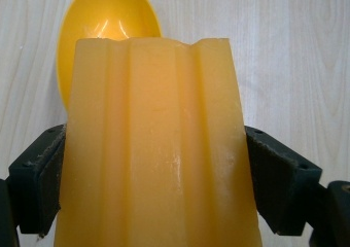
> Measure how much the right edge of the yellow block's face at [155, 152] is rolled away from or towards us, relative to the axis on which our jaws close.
0 degrees
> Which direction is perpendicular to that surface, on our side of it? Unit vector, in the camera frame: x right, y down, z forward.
(0.18, -0.24, -0.95)
